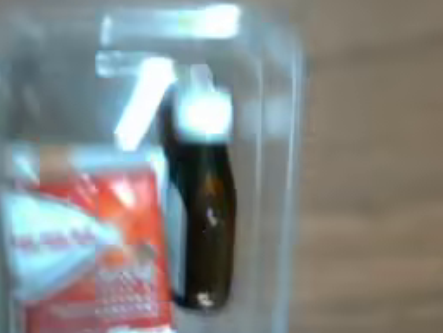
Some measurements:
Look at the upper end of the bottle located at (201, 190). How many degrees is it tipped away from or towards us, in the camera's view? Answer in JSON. {"direction": "away", "degrees": 4}
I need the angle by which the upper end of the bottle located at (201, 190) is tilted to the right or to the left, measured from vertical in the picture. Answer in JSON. {"direction": "left", "degrees": 1}
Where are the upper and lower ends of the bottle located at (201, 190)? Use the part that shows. (198, 66) and (203, 311)
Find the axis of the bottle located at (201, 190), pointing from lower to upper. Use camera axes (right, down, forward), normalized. x=-0.03, y=-0.99, z=0.10
